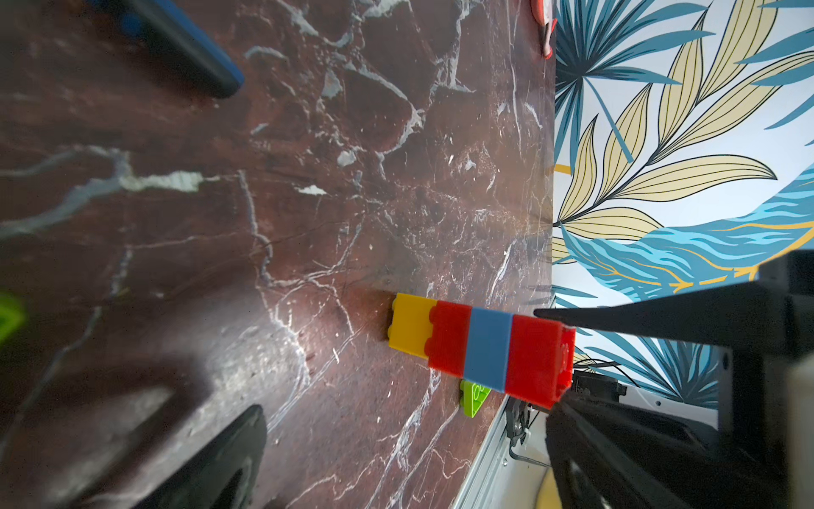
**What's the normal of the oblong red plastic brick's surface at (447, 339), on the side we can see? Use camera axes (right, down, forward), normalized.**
x=-0.68, y=-0.24, z=-0.70

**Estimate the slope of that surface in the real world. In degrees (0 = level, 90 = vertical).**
81 degrees

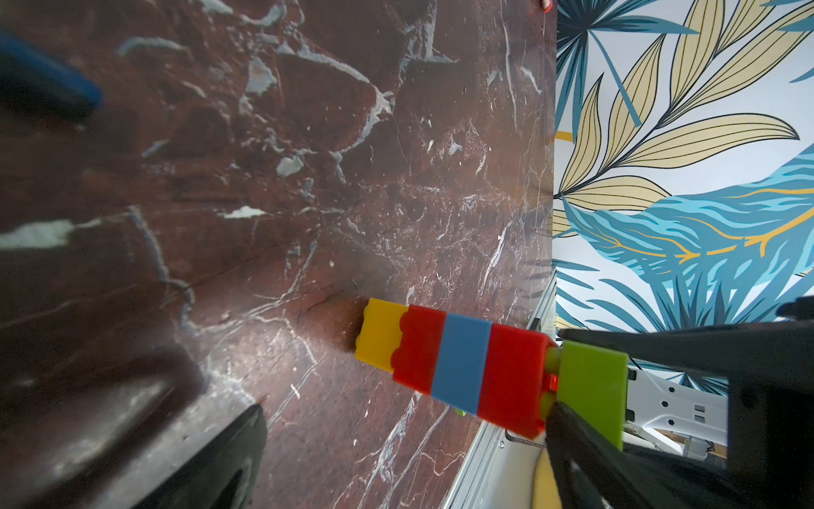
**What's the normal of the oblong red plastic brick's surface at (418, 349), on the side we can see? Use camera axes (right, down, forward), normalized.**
x=-0.59, y=-0.35, z=-0.73

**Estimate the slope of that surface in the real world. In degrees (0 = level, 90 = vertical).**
85 degrees

